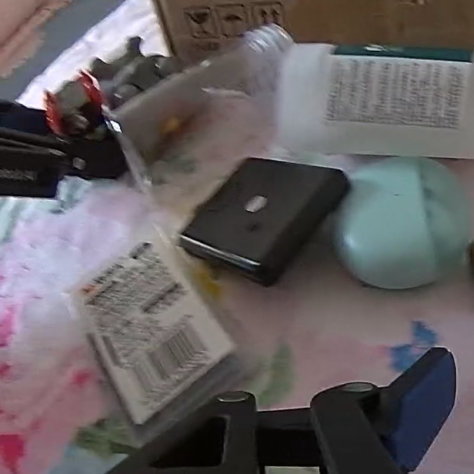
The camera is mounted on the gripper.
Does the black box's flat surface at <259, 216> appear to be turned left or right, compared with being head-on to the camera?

left

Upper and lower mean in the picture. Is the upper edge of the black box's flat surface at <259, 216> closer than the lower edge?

no

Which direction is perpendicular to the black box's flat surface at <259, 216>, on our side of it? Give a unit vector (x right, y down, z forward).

[-0.55, -0.64, -0.54]

